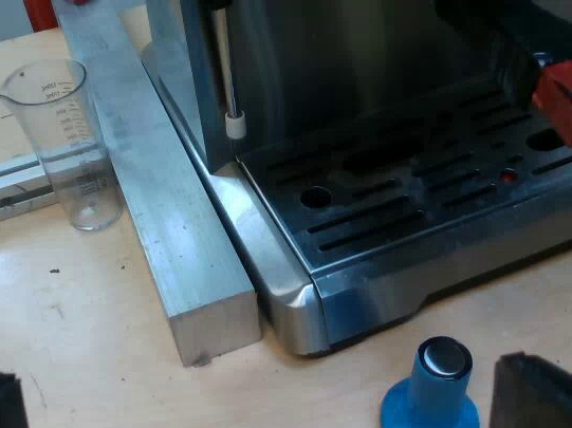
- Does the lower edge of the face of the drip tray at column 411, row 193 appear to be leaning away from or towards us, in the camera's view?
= Towards.
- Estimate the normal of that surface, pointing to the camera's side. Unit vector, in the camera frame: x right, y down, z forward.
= x=-0.04, y=-0.71, z=-0.70
